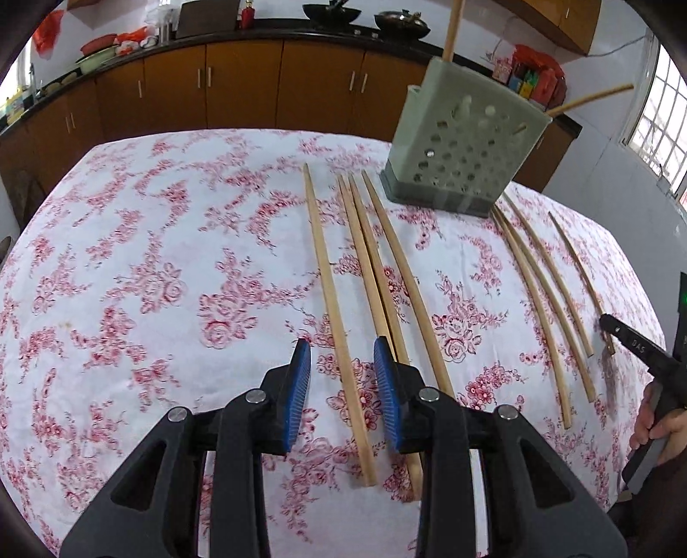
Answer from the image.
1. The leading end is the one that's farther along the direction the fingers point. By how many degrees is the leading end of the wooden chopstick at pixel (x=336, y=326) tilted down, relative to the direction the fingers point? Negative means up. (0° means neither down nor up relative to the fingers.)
-40
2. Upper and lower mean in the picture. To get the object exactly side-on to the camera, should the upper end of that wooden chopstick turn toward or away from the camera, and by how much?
turn it 37 degrees toward the camera
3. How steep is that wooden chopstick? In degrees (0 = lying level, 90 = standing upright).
0 degrees
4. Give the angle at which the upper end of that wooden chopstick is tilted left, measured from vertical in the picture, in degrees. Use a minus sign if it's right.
12
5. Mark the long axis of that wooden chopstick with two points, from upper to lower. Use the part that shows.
(x=304, y=163) and (x=372, y=485)
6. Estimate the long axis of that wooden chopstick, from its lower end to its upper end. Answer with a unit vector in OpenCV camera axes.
[-0.20, -0.81, 0.56]
